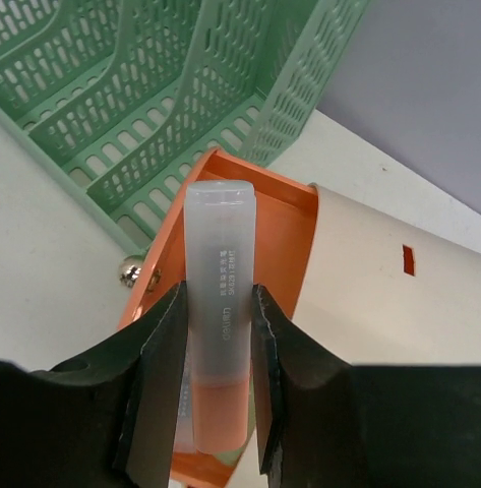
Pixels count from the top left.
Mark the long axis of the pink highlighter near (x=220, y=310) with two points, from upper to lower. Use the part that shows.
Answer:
(x=221, y=180) and (x=218, y=452)
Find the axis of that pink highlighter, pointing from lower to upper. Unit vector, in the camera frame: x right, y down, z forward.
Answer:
[0.03, -0.95, -0.31]
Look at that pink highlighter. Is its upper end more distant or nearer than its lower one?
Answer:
nearer
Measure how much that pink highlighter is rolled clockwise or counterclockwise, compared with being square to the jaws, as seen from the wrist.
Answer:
CW by 1 degree
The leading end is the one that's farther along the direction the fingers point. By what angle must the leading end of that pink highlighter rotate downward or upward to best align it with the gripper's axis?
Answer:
turn it down by 58 degrees
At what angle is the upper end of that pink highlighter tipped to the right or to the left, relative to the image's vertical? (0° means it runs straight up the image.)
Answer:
right by 1 degree
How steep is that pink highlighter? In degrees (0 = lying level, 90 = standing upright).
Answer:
34 degrees
